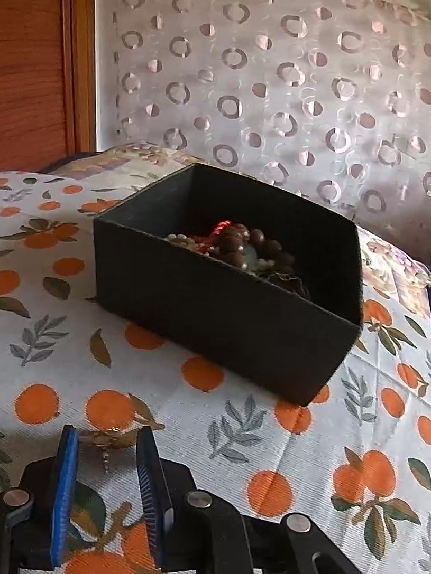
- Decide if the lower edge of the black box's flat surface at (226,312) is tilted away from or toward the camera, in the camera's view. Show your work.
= Normal (right, down, forward): (-0.37, 0.51, -0.78)
Result: Away from the camera
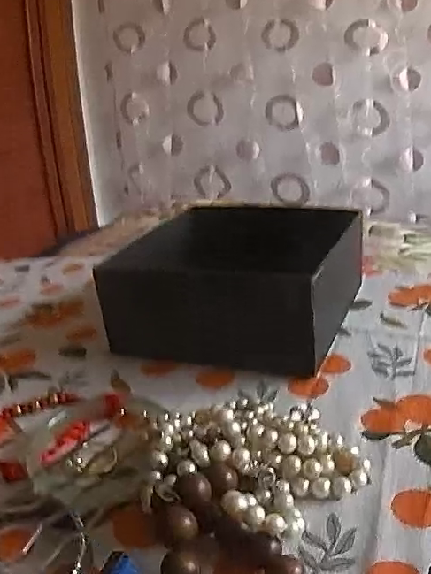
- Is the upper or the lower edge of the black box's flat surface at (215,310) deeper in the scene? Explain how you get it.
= Normal (right, down, forward): (-0.40, 0.40, -0.83)
Result: The lower edge
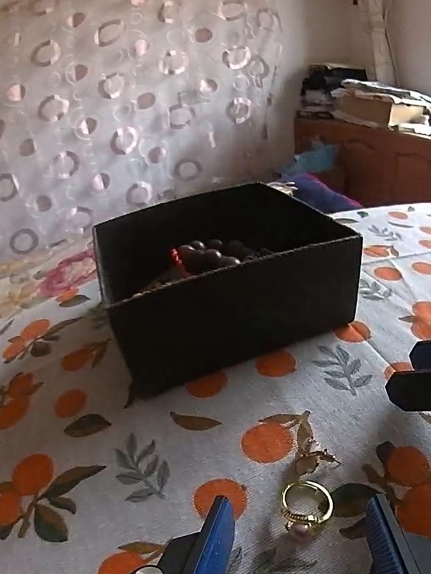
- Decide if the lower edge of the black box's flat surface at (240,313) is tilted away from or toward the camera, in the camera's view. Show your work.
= Normal (right, down, forward): (0.33, 0.45, -0.83)
Result: Away from the camera
